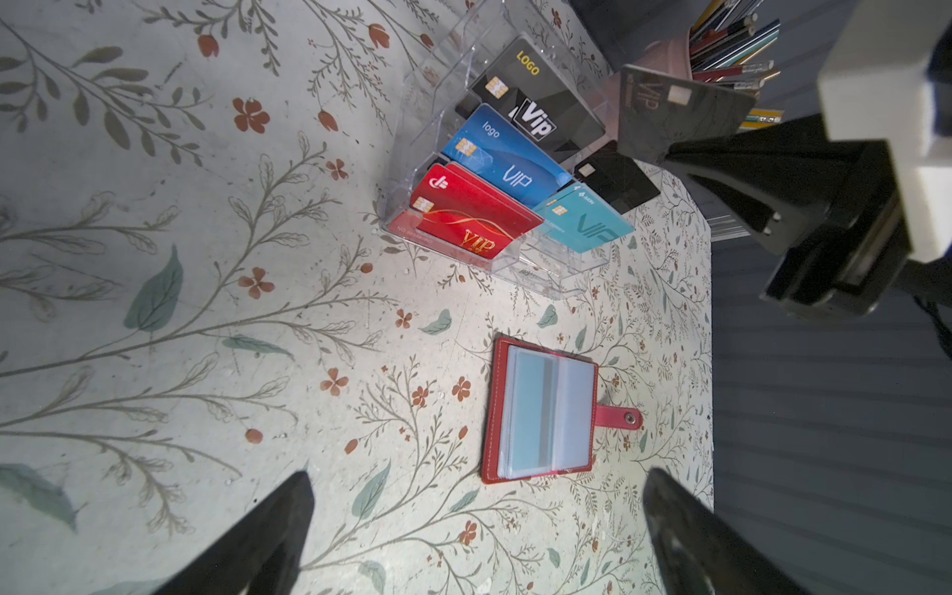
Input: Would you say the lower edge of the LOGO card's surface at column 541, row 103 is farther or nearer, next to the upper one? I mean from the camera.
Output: farther
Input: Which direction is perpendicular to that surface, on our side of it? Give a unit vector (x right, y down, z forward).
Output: (0.06, 0.93, -0.35)
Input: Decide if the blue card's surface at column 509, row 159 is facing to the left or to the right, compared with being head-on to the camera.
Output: right
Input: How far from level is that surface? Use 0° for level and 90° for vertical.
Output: 71 degrees
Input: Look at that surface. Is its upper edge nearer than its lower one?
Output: yes
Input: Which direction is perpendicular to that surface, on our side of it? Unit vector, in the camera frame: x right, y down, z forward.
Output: (0.12, 0.90, -0.42)
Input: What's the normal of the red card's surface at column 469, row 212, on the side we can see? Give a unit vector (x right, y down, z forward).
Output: (0.22, 0.83, -0.51)
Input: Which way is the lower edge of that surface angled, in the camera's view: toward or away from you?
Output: away
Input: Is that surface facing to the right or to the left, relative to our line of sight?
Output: right
